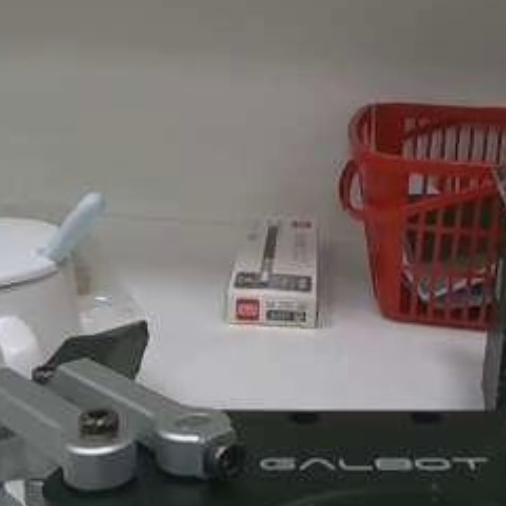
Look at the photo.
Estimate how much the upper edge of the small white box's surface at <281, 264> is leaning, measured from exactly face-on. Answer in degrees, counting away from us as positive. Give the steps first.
Normal (right, down, forward): x=0.03, y=-0.93, z=-0.38
Result: 67

